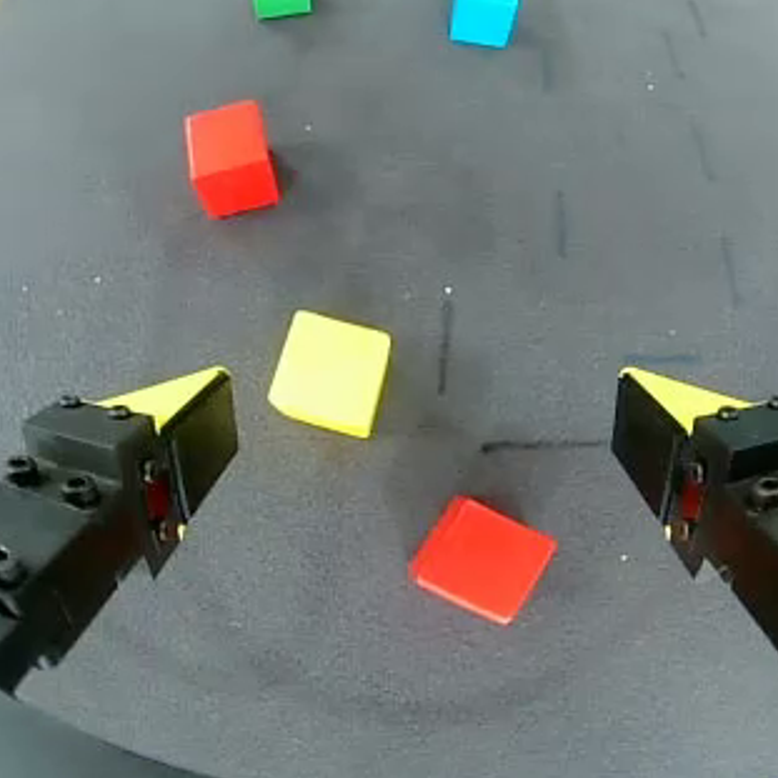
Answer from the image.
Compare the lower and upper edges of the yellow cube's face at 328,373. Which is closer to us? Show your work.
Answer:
Normal (right, down, forward): (0.01, -0.18, -0.98)
Result: Lower.
